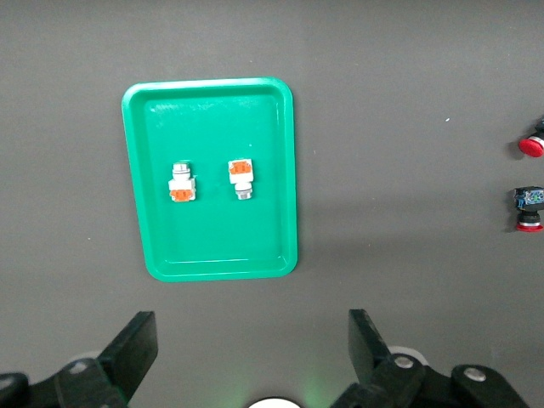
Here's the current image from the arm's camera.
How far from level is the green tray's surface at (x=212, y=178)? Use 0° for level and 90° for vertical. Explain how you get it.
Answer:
Normal (right, down, forward): x=0.01, y=0.24, z=-0.97
Up: x=0.01, y=0.24, z=-0.97
Result: 0 degrees.
